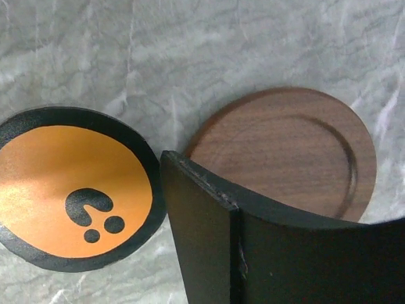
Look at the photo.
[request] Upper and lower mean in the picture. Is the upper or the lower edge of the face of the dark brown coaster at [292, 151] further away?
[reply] The lower edge.
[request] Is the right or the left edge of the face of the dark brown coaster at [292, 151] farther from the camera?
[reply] The right edge.
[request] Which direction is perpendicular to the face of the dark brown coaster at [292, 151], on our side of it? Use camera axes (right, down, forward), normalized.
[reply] [0.35, 0.40, -0.85]
